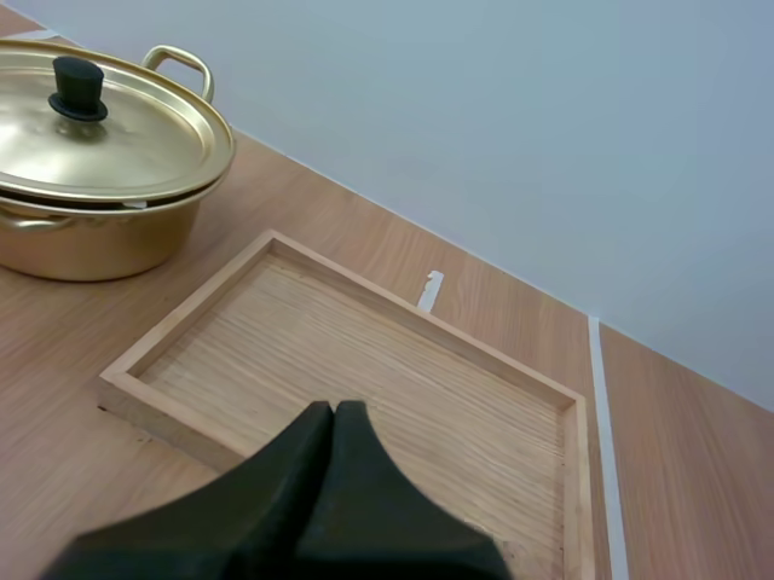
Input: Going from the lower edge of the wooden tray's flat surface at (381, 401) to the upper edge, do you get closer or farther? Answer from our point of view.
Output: farther
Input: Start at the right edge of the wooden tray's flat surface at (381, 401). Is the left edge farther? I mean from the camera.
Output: no
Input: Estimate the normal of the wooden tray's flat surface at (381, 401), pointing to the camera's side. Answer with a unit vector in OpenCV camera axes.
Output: x=0.37, y=-0.70, z=-0.62
